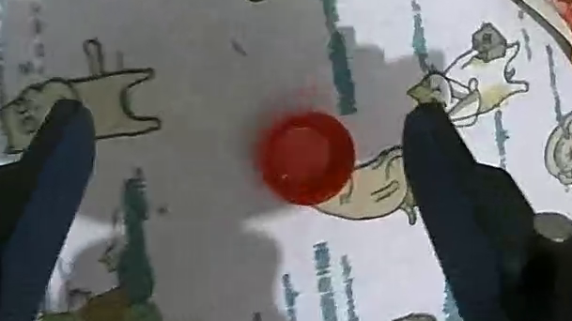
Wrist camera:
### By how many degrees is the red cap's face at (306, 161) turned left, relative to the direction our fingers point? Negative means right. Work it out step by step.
Normal (right, down, forward): (0.18, 0.11, -0.98)
Fingers: (-0.08, -0.58, 0.81)
Result: -7

